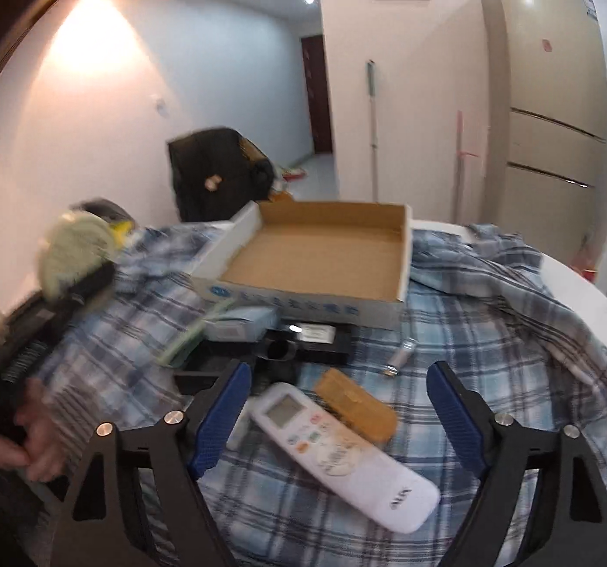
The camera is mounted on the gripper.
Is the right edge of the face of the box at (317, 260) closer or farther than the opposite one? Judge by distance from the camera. closer
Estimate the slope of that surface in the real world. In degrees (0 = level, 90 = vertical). 2 degrees
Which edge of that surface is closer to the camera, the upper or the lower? the lower edge
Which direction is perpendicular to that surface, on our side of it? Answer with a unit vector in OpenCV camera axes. x=-0.17, y=-0.74, z=-0.65
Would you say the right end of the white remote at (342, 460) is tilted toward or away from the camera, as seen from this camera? toward the camera
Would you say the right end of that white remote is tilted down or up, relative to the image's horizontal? down
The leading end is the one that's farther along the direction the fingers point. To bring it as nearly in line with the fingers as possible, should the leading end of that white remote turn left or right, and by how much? turn it 50 degrees right
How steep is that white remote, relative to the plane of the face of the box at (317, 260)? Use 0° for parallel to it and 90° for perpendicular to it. 2 degrees
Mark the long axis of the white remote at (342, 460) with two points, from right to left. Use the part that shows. (428, 517) and (263, 392)
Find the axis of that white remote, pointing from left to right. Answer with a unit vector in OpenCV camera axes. x=0.67, y=0.37, z=-0.64
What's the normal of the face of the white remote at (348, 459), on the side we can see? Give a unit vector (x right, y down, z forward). x=-0.15, y=-0.78, z=-0.60
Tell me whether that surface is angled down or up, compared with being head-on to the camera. up
